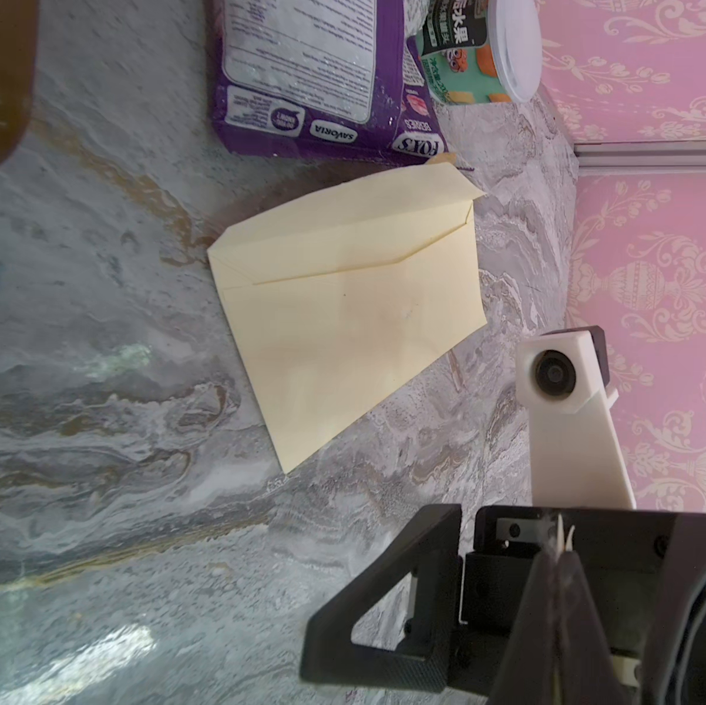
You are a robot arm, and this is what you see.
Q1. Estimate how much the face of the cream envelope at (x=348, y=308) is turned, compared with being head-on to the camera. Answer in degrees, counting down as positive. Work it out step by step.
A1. Normal (right, down, forward): x=0.70, y=0.11, z=-0.70
Result: 5

